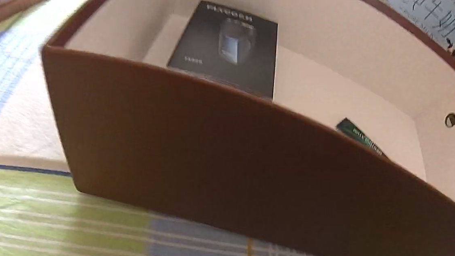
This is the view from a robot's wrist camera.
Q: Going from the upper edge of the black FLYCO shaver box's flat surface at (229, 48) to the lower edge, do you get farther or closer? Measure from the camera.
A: closer
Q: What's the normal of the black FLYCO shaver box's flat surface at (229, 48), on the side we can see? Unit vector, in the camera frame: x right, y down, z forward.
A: x=0.29, y=-0.60, z=-0.74
